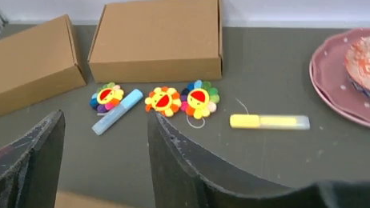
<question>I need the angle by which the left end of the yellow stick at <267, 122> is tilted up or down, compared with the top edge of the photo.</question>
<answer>2° up</answer>
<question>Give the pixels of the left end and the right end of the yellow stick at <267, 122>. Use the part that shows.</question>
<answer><229, 121> and <309, 123></answer>
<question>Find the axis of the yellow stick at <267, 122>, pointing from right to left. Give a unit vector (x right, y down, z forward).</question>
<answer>x=-1.00, y=-0.01, z=0.07</answer>
